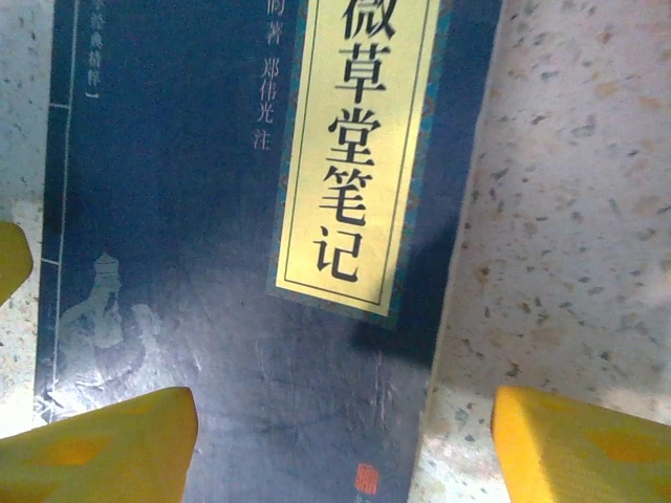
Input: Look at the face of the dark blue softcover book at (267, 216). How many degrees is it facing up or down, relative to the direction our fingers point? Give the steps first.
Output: Normal (right, down, forward): x=-0.35, y=0.12, z=-0.93
Fingers: x=0.01, y=-0.43, z=0.90
Result: Up by 19 degrees
